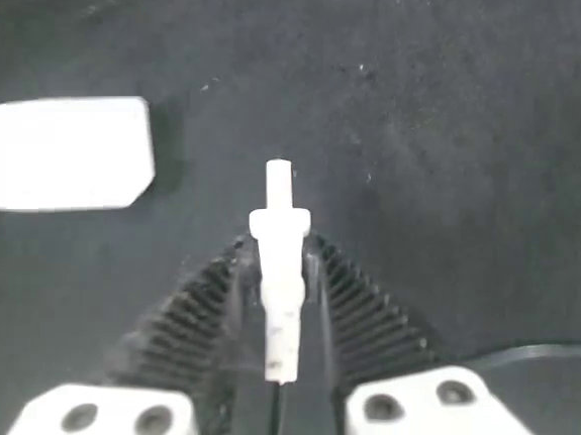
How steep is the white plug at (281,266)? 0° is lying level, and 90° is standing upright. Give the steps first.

Ends: upper (280,159); lower (283,383)
Axis, lower to upper (right, down, forward): x=-0.02, y=-0.98, z=0.20
Up: x=0.04, y=0.37, z=-0.93
Result: 33°

